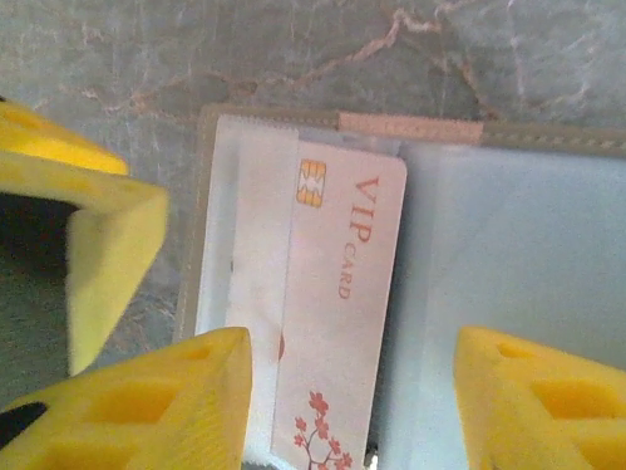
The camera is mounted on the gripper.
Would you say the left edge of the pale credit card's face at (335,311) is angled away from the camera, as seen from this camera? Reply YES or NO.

YES

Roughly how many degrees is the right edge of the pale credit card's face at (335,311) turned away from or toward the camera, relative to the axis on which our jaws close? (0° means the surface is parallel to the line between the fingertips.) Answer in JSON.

{"direction": "toward", "degrees": 35}

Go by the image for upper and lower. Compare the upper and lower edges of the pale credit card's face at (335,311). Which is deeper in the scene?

Lower

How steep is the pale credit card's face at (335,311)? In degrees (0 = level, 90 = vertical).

1 deg

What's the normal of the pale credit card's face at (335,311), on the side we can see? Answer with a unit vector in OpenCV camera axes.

x=-0.64, y=0.11, z=-0.76

